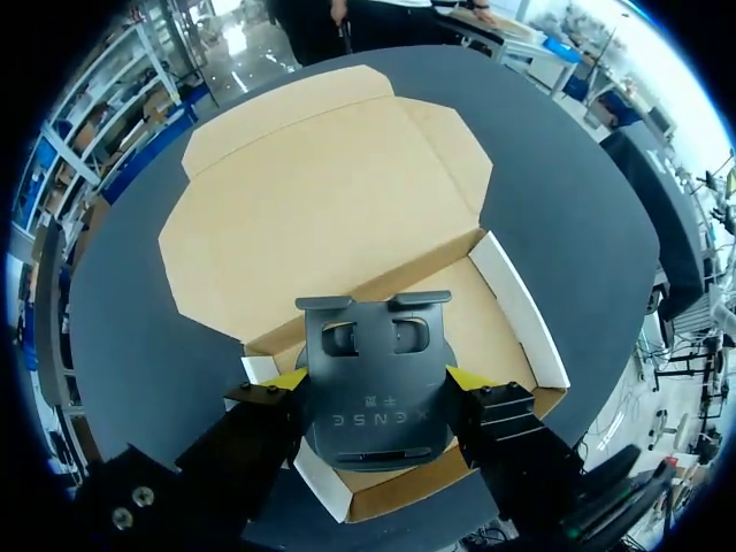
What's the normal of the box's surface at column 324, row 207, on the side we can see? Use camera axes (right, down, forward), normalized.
[0.13, -0.02, -0.99]
